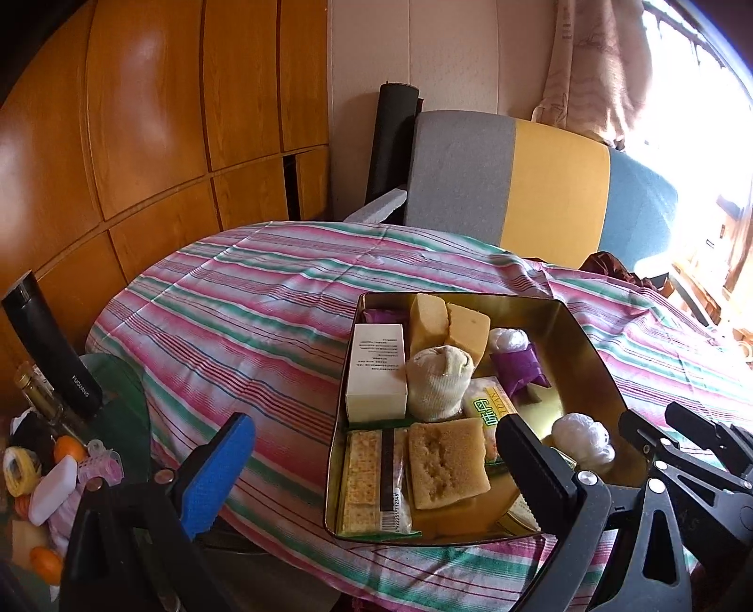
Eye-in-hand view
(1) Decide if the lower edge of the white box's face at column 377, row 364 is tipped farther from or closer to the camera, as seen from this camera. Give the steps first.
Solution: Normal (right, down, forward): [-0.01, -0.83, -0.55]
Result: Closer to the camera.
